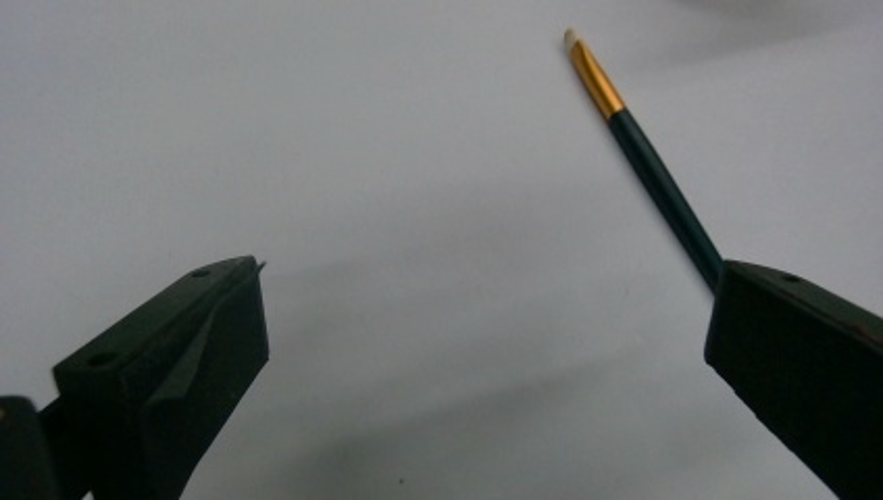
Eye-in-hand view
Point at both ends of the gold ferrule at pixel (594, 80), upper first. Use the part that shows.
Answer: (572, 44) and (616, 115)
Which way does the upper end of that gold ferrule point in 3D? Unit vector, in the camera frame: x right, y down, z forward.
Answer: (-0.31, -0.87, 0.38)
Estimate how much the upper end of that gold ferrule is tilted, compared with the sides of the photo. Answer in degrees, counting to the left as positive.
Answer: 32
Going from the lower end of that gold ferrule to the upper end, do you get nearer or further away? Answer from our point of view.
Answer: Further away.
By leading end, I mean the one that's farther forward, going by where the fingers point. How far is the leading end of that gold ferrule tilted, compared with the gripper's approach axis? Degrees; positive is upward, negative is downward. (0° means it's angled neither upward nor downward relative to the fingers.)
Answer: 49
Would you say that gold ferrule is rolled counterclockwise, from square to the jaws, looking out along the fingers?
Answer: Yes.
